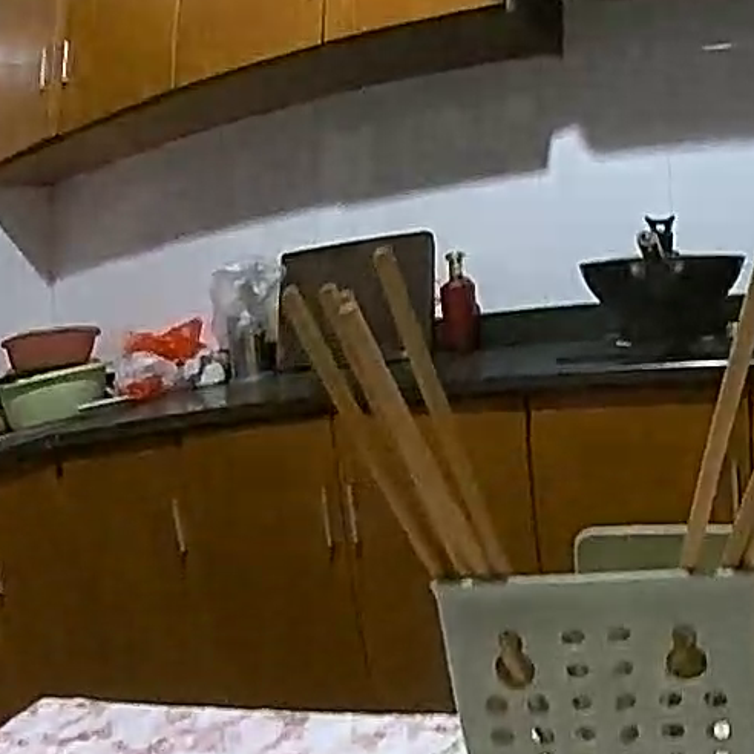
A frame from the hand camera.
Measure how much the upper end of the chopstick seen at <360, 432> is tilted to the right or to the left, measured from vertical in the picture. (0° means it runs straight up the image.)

left by 28°

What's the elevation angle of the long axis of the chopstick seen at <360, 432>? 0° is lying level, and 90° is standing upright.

67°

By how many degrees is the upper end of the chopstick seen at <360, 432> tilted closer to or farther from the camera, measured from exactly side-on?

closer by 6°

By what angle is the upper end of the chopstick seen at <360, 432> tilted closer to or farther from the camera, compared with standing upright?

0°

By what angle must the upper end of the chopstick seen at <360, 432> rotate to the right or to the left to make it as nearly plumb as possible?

turn it right by 23°

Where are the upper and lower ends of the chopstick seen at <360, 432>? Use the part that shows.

<288, 286> and <440, 577>

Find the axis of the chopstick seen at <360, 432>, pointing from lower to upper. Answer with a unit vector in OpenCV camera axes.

x=-0.47, y=-0.88, z=-0.06

